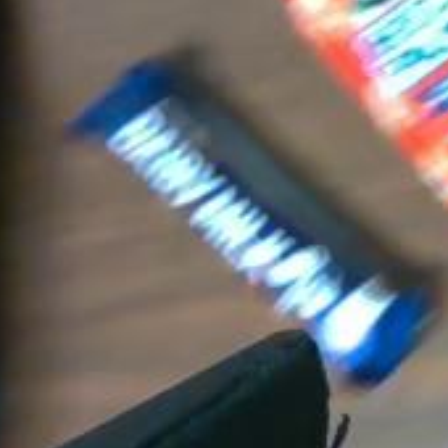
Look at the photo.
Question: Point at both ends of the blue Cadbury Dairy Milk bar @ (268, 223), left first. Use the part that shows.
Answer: (116, 79) and (406, 355)

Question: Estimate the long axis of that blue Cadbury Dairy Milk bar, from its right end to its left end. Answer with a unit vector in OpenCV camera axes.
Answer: x=-0.60, y=-0.66, z=0.45

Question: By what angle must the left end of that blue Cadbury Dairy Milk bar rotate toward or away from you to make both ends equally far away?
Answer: turn it toward me by 26 deg

